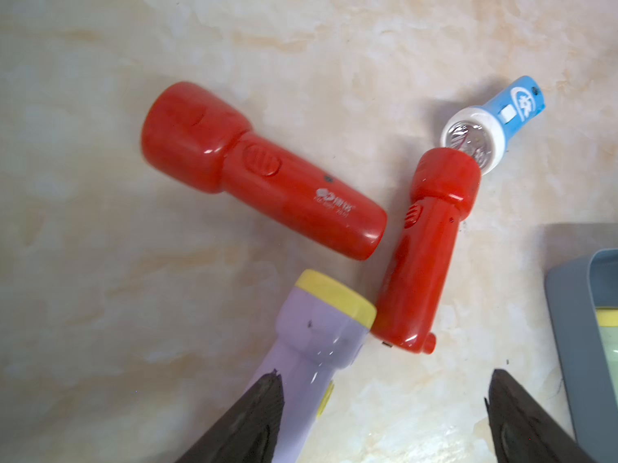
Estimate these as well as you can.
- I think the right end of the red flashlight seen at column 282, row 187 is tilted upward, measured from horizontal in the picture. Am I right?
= no
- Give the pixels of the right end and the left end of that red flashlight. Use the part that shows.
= column 379, row 241 and column 148, row 112
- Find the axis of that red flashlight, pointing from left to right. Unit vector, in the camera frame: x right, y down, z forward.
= (0.89, 0.45, 0.04)
